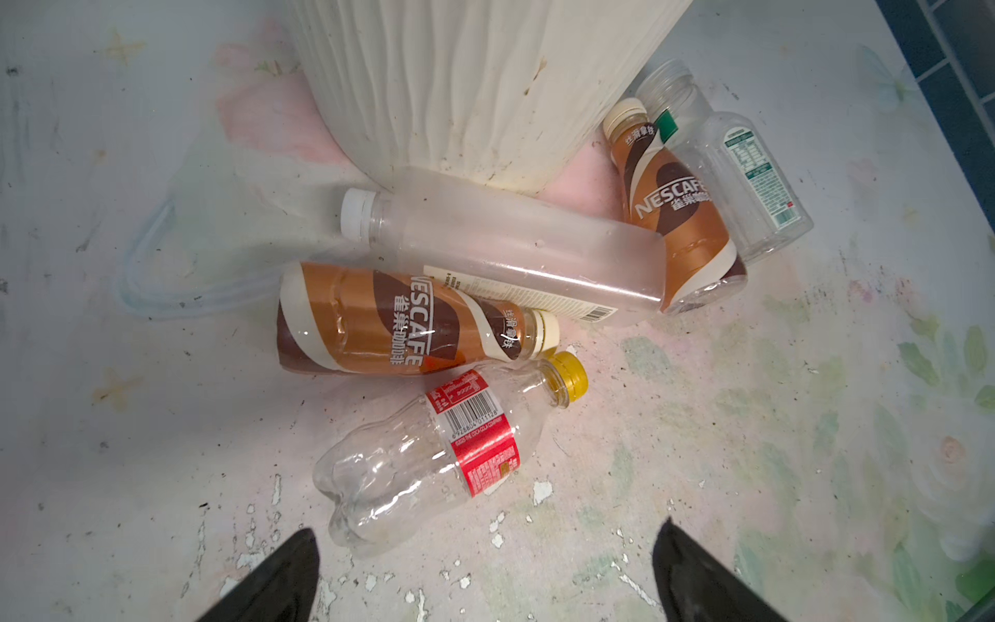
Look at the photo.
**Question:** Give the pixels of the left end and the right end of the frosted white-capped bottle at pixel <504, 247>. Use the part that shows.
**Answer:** <342, 207> and <666, 288>

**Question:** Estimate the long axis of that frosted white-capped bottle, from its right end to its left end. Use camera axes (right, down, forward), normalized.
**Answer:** [-0.96, -0.20, -0.19]

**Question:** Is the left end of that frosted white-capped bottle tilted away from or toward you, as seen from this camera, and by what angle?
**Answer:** toward by 12 degrees

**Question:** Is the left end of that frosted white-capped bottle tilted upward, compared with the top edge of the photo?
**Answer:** yes

